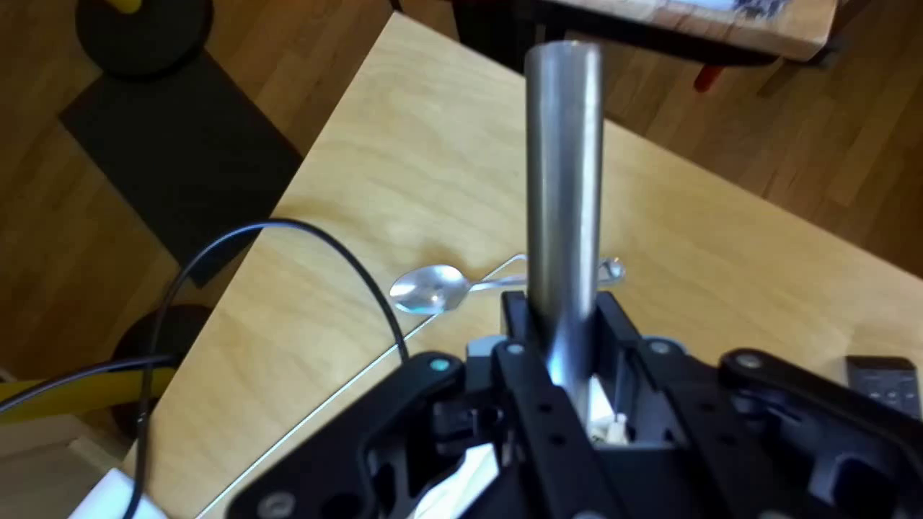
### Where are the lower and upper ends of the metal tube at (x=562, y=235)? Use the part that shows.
(x=562, y=422) and (x=561, y=41)

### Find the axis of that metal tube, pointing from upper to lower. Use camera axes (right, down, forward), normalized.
[0.06, 0.95, 0.32]

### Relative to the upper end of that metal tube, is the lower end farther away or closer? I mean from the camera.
Farther away.

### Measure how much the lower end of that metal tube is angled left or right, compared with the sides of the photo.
0°.

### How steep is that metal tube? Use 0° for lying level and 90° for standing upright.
24°.

